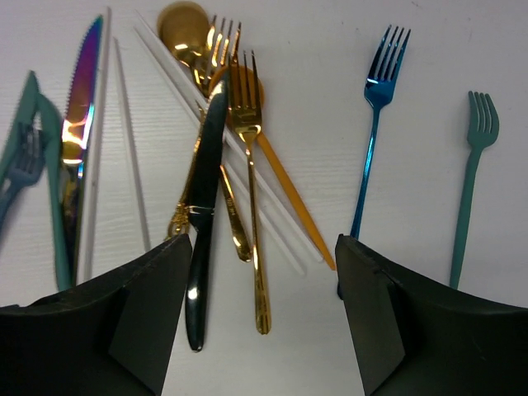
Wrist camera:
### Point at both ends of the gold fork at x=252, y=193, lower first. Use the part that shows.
x=264, y=333 and x=240, y=52

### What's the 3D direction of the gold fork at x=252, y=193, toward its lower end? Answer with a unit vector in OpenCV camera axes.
(0.08, 0.99, 0.10)

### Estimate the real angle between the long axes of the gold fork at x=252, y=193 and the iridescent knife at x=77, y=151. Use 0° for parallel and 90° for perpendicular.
11°

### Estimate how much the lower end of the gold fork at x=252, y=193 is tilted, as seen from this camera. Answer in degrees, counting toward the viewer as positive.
-6

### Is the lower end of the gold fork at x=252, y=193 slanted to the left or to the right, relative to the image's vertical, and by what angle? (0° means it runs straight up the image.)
to the right by 5°

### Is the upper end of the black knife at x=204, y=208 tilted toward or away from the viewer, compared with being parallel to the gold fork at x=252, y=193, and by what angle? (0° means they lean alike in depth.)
0°

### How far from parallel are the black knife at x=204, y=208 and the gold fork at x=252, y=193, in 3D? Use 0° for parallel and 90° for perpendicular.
11°

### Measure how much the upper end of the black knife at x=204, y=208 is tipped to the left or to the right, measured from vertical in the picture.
to the right by 5°

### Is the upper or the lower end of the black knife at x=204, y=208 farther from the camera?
the lower end

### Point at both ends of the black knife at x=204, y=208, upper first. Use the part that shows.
x=216, y=71 and x=192, y=350

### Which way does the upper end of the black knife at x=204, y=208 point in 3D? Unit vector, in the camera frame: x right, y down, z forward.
(0.10, -0.99, -0.07)

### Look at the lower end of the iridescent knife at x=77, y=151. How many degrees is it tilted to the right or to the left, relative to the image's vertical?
to the left by 5°

